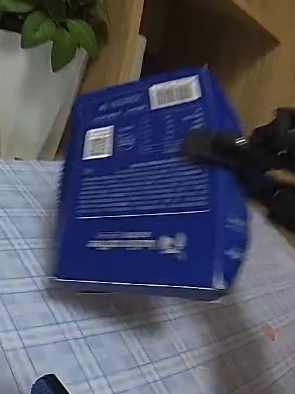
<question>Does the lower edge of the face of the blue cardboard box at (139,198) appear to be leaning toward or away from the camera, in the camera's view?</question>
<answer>Toward.</answer>
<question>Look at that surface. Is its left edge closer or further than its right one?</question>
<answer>Further.</answer>
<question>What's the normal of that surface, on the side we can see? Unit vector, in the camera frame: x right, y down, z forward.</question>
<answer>(-0.37, -0.44, -0.82)</answer>
